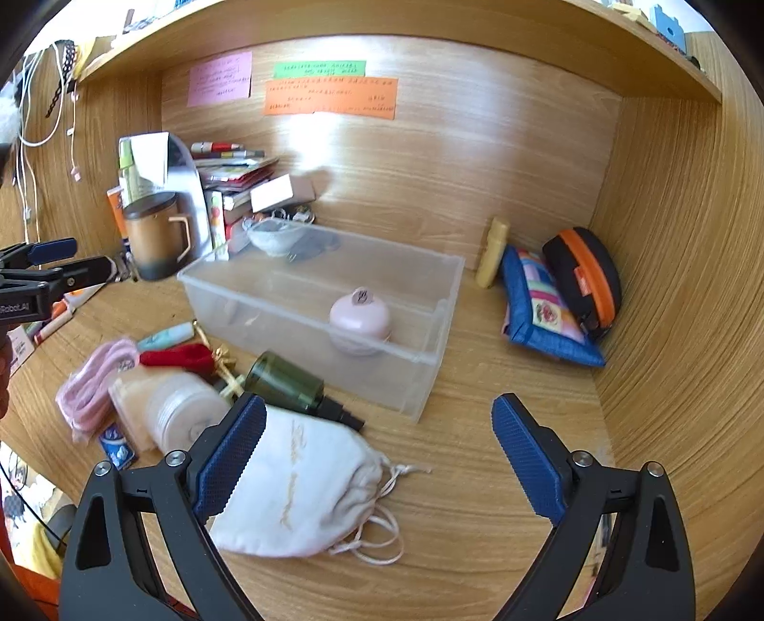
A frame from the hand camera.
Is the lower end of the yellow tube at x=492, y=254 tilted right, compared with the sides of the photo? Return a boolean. False
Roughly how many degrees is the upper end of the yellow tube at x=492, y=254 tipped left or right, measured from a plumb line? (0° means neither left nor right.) 0°.
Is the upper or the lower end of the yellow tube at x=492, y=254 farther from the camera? The lower end.
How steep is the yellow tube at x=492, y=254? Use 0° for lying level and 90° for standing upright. 90°.
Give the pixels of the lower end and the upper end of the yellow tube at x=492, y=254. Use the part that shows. x=481, y=287 and x=502, y=220
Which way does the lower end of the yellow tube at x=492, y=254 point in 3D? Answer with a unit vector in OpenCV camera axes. x=-0.11, y=0.79, z=0.61
